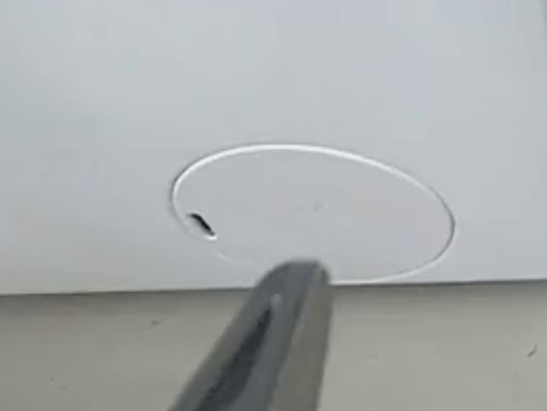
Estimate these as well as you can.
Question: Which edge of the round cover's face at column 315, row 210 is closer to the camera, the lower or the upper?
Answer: Upper

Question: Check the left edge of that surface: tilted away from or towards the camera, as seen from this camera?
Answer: Away

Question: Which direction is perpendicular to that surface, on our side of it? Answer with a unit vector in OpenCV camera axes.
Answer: [-0.15, 0.86, -0.49]

